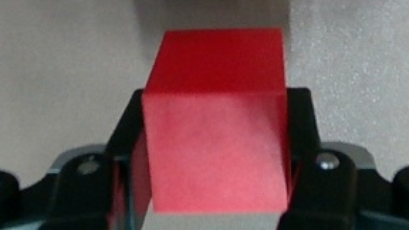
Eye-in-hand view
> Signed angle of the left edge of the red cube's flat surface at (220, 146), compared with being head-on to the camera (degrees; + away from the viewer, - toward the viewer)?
4
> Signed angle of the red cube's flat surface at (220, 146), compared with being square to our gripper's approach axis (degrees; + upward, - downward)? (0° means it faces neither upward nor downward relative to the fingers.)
-1
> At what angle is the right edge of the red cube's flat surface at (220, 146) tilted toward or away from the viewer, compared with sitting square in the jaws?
0°.
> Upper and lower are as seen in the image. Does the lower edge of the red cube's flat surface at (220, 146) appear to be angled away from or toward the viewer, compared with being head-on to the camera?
Away from the viewer.
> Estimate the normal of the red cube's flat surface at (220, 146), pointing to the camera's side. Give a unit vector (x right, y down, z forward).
(-0.08, 0.47, -0.88)
